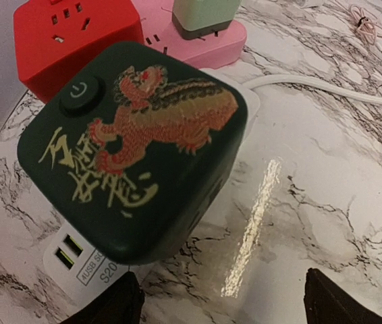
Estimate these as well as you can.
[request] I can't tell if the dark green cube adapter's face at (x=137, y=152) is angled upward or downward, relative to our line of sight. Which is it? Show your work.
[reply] Normal (right, down, forward): (0.00, -0.31, -0.95)
Result: Upward
